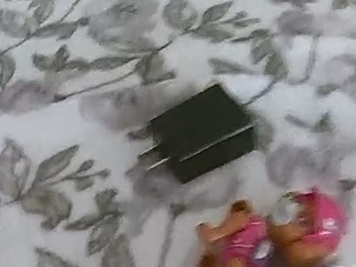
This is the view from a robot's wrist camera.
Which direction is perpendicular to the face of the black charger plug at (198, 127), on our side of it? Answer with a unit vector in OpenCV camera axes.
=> x=-0.13, y=-0.57, z=-0.81
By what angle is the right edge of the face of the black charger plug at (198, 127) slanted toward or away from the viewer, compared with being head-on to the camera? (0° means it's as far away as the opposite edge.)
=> 6 deg toward the viewer
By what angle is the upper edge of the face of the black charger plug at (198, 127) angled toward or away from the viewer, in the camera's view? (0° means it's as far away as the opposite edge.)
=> 36 deg away from the viewer
